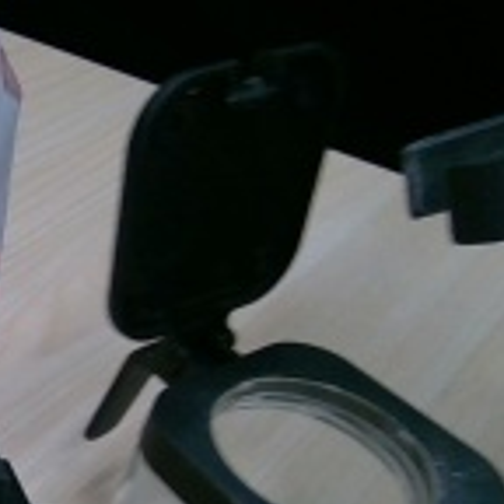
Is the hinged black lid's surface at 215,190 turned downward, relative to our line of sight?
yes
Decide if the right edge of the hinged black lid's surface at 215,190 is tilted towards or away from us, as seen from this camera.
away from us
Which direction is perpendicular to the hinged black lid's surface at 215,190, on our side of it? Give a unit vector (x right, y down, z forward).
(0.76, 0.38, -0.53)
